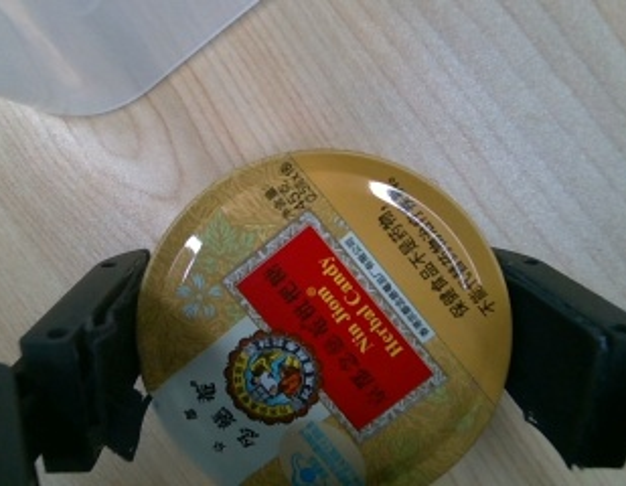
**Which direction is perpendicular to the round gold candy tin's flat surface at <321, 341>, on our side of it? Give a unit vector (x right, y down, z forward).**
x=0.06, y=0.07, z=-1.00

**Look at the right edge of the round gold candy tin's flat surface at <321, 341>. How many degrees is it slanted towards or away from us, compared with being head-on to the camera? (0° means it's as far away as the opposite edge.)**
Away by 5 deg

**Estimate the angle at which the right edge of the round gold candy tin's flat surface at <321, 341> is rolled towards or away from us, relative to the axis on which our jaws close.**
Towards by 2 deg

